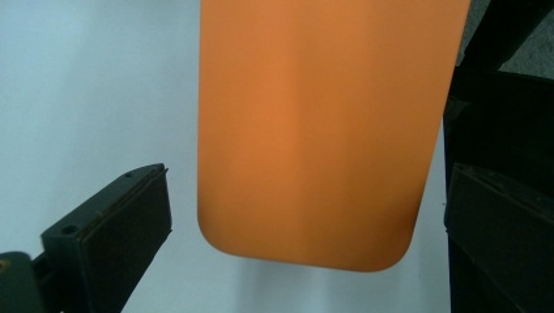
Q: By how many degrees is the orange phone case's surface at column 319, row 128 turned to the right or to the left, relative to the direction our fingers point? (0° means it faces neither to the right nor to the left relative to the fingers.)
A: 6 degrees to the left
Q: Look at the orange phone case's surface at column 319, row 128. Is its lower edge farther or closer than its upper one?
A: Farther
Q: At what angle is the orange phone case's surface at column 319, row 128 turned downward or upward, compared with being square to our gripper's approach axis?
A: 4 degrees upward
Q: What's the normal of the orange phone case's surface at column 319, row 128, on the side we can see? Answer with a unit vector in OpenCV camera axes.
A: x=-0.11, y=0.24, z=-0.97
